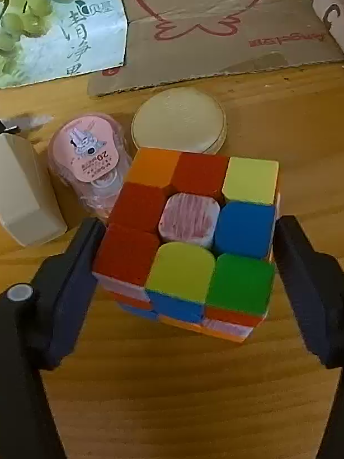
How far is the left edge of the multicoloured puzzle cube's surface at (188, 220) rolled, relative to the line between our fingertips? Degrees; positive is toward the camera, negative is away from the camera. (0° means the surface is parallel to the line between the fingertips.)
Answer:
-6
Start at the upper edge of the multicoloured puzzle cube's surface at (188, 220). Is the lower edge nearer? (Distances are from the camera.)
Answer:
yes
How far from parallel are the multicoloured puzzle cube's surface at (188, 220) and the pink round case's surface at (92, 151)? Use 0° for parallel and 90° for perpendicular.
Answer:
4 degrees
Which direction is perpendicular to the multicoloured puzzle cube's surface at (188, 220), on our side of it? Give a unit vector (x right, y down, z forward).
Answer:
(-0.14, -0.45, -0.88)
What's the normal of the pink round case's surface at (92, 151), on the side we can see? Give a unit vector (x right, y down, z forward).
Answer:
(-0.18, -0.40, -0.90)
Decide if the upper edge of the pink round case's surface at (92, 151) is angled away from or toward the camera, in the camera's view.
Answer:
away
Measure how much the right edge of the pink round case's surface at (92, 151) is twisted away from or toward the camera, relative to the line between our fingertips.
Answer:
toward by 8 degrees
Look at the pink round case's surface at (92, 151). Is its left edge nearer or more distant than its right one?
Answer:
more distant
